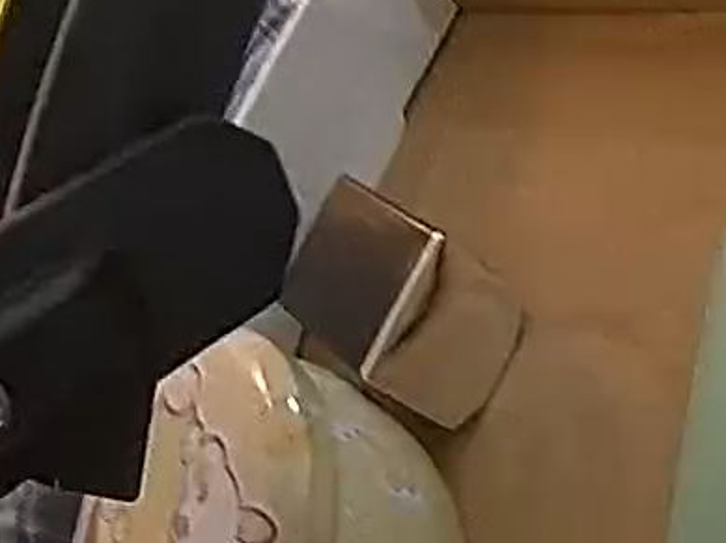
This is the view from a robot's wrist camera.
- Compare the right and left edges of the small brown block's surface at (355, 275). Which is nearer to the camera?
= the right edge
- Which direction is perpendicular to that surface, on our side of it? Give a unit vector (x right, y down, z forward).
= [-0.66, -0.47, -0.59]
